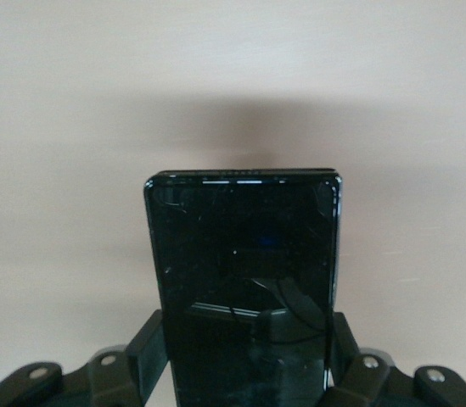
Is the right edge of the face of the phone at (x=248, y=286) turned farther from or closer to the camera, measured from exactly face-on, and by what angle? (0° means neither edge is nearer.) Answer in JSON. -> {"direction": "closer", "degrees": 7}
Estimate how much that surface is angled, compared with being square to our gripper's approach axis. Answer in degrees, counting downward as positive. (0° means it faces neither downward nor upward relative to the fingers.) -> 12
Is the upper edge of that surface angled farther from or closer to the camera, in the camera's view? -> Closer
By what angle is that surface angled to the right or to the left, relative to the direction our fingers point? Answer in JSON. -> {"direction": "left", "degrees": 3}
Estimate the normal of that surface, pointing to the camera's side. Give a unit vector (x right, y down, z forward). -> [-0.15, 0.31, -0.94]
